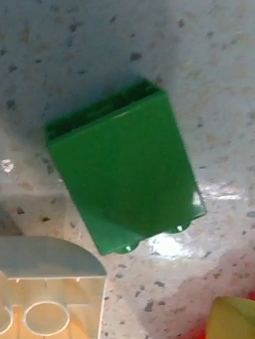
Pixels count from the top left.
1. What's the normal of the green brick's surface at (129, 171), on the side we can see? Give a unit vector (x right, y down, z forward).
[0.25, 0.40, -0.88]
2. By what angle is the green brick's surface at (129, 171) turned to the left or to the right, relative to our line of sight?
right by 16 degrees
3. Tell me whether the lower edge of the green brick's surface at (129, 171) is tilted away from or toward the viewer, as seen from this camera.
away
